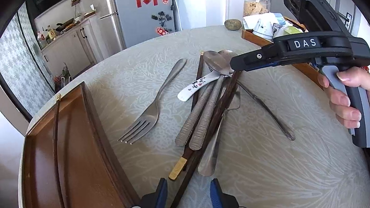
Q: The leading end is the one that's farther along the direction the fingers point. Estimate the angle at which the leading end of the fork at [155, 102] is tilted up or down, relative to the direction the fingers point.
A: Up by 47°.
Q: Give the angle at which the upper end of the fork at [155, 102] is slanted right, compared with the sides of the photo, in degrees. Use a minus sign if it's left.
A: 31
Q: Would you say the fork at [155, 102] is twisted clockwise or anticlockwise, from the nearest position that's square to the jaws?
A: Clockwise.
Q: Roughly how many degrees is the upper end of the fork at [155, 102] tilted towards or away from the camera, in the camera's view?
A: Away from the camera by 43°.
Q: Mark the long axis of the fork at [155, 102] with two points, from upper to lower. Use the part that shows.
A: [184, 58] and [130, 148]
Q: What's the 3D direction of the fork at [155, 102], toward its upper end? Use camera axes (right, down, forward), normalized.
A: [0.29, -0.69, 0.67]
